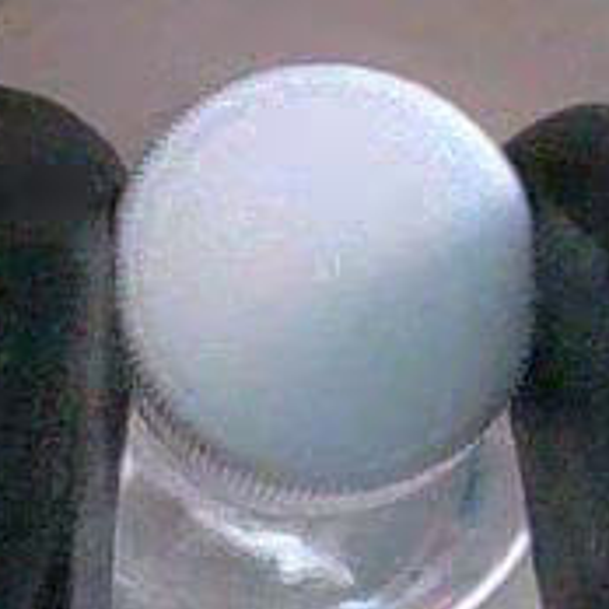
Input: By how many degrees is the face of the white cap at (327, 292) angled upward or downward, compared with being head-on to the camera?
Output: up by 7°
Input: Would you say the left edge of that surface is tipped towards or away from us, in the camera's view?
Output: towards
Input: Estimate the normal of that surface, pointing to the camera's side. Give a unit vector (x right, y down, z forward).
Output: (0.15, -0.11, -0.98)
